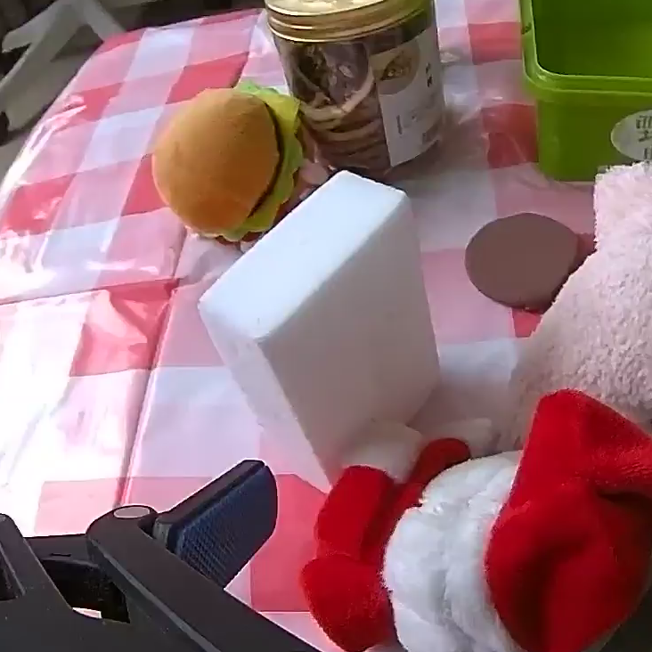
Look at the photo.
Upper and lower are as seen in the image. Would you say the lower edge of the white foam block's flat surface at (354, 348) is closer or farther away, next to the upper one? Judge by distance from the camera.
Farther away.
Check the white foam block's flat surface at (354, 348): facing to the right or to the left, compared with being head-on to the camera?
Right.
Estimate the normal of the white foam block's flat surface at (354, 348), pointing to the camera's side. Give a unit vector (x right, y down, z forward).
[0.72, 0.38, -0.58]
